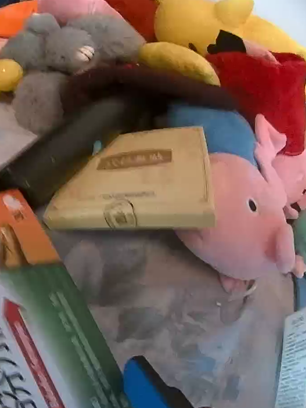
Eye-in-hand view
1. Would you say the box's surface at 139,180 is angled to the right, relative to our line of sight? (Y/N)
N
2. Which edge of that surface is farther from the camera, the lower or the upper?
Upper
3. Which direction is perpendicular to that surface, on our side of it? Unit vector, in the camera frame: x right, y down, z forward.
(-0.17, -0.76, -0.63)
